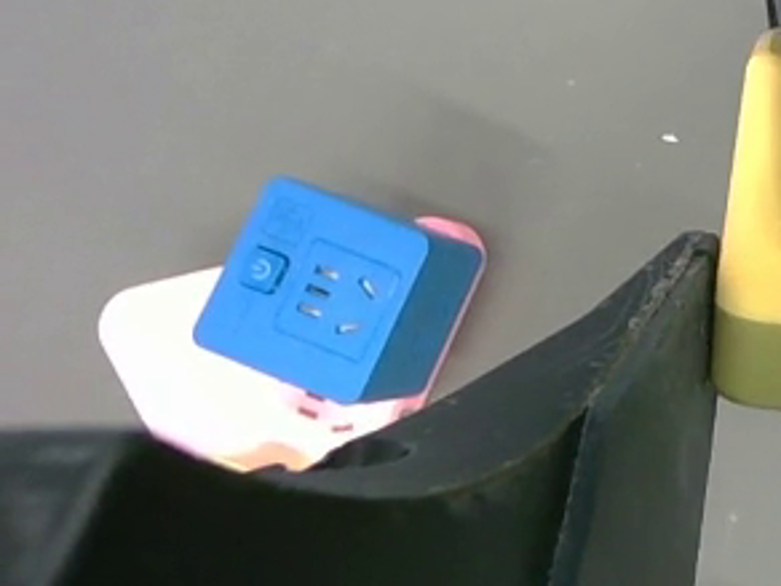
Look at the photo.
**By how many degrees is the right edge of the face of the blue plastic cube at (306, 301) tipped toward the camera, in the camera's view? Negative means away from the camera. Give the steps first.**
Normal (right, down, forward): x=-0.35, y=-0.04, z=-0.94
Result: 24

